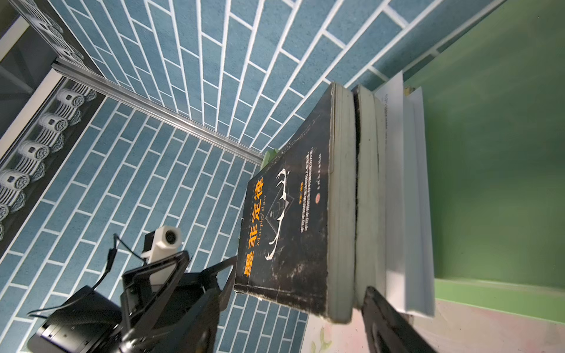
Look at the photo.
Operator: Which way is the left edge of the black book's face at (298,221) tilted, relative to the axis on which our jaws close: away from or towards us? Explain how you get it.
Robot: Normal (right, down, forward): x=-0.90, y=-0.29, z=-0.33
Line between the fingertips: x=1.00, y=0.00, z=-0.01
Result: Away
